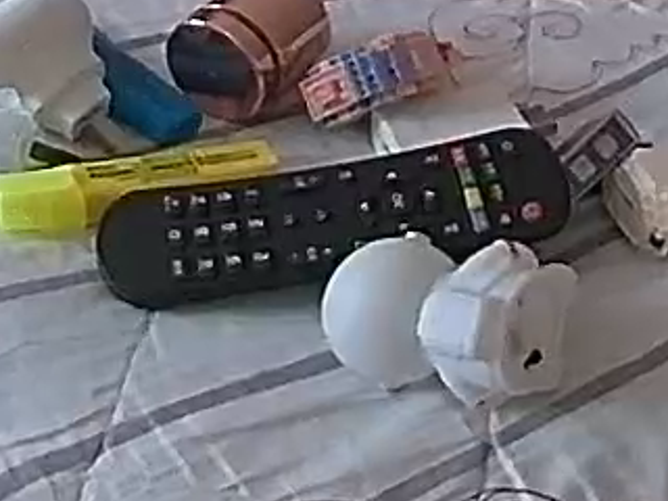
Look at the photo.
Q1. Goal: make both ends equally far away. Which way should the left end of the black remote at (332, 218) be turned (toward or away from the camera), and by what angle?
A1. Turn it 1 degree away from the camera.

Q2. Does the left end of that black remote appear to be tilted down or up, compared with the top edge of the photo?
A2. Down.

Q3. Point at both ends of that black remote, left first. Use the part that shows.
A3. (98, 259) and (563, 161)

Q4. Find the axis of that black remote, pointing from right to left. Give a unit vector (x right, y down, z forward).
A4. [-0.97, 0.23, -0.02]

